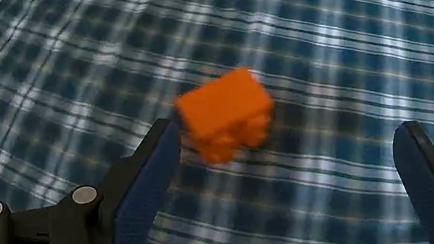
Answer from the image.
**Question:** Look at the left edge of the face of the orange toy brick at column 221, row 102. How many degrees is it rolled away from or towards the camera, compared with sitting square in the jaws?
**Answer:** towards by 2°

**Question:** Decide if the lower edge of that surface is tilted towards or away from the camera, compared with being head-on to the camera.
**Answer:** towards

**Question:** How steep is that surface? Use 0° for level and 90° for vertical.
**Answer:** 3°

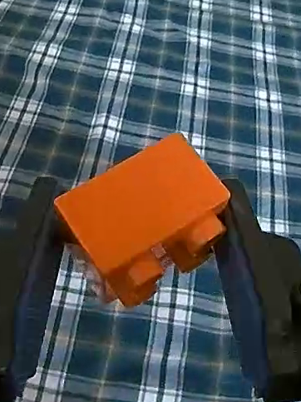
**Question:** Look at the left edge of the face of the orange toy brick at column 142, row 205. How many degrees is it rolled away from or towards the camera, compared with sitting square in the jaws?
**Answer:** away by 3°

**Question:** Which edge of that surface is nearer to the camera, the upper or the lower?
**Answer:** lower

